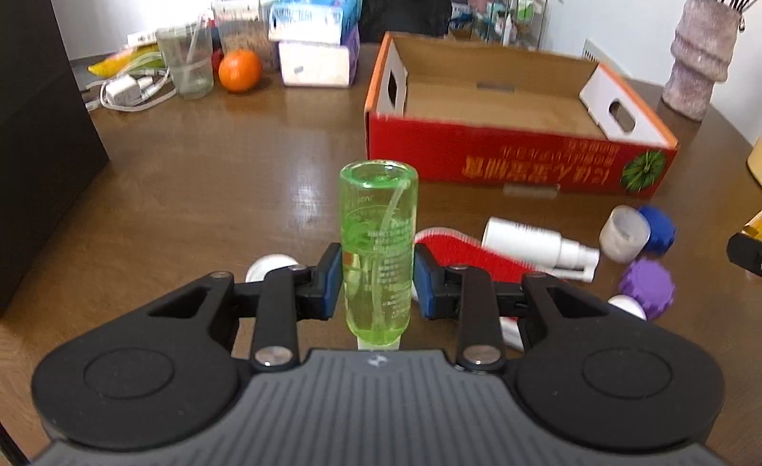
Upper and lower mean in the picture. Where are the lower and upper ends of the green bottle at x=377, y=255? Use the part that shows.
x=377, y=349 and x=377, y=160

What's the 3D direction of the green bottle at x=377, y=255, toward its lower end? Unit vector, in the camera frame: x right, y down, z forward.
[0.00, 0.92, 0.39]

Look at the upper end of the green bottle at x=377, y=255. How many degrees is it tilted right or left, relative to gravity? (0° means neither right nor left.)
Left by 1°.

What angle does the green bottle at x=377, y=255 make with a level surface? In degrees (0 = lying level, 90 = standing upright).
64°.

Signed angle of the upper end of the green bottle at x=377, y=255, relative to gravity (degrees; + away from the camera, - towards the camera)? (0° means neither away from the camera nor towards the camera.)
26

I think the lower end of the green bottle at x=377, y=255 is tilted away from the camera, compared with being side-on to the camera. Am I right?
Yes.

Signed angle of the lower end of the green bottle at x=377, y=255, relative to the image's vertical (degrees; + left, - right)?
0

